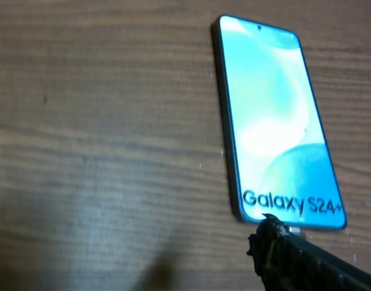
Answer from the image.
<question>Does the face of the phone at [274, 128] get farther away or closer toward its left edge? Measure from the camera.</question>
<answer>closer</answer>
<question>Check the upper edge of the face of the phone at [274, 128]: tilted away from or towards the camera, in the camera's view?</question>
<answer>away from the camera</answer>
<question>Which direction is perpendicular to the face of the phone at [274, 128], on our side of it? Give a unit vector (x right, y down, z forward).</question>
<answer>x=0.43, y=-0.34, z=-0.84</answer>
